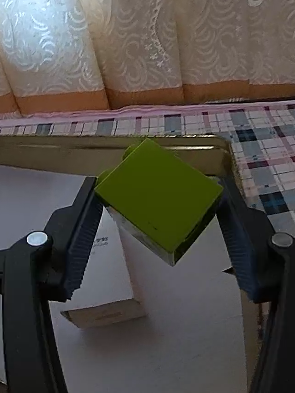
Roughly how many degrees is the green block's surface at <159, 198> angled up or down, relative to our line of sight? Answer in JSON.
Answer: {"direction": "up", "degrees": 19}
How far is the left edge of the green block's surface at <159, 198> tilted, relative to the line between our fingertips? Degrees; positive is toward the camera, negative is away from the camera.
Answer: -4
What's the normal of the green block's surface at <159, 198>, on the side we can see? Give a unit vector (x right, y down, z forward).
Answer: x=-0.09, y=-0.33, z=-0.94
